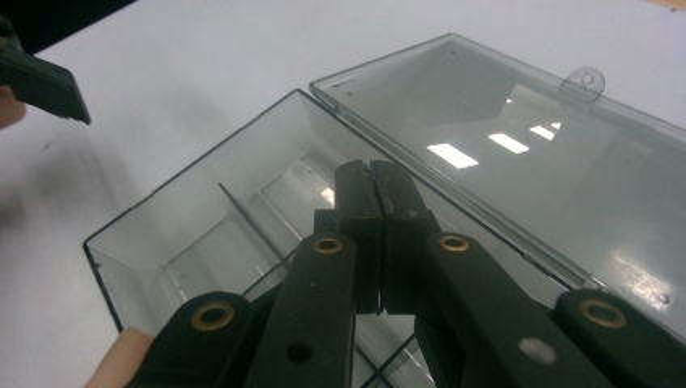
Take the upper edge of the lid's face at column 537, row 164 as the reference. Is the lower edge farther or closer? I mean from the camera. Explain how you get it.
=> Normal (right, down, forward): [-0.18, -0.53, -0.83]
Result: closer
